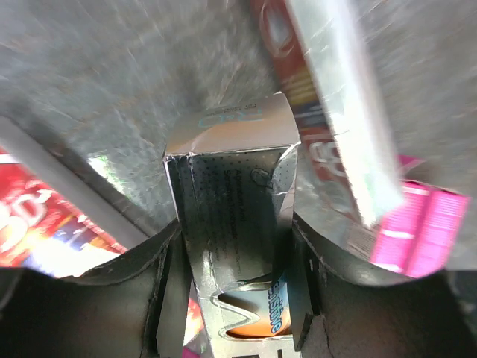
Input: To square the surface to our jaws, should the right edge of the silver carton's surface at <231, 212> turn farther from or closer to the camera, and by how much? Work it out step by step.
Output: Normal (right, down, forward): x=0.03, y=0.47, z=-0.88
Line between the fingertips: x=1.00, y=-0.01, z=-0.02
Result: Turn it 2° closer to the camera.
